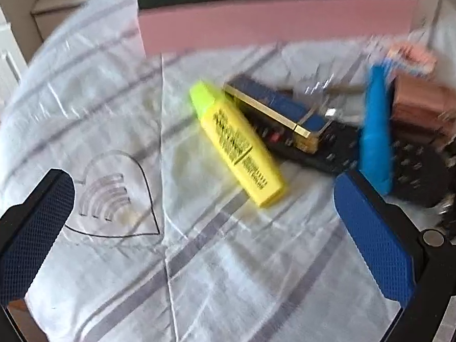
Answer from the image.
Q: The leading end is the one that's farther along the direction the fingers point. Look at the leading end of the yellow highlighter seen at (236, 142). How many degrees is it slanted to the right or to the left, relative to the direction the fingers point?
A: 26 deg to the left
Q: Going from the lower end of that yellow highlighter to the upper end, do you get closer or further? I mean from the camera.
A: Further
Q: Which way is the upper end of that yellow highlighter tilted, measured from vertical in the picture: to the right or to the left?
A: To the left
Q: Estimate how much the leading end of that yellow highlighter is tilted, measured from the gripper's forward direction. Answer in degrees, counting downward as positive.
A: -25
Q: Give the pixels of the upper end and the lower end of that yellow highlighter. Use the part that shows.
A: (197, 83) and (276, 200)
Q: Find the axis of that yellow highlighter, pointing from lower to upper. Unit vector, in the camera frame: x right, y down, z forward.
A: (-0.46, -0.76, 0.45)
